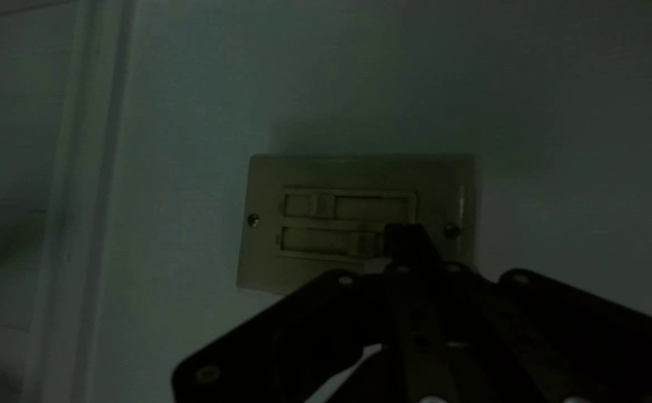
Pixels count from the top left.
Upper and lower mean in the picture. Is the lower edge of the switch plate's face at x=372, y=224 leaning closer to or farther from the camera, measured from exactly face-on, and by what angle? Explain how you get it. Normal (right, down, forward): x=-0.32, y=-0.19, z=-0.93
Result: 8 degrees closer
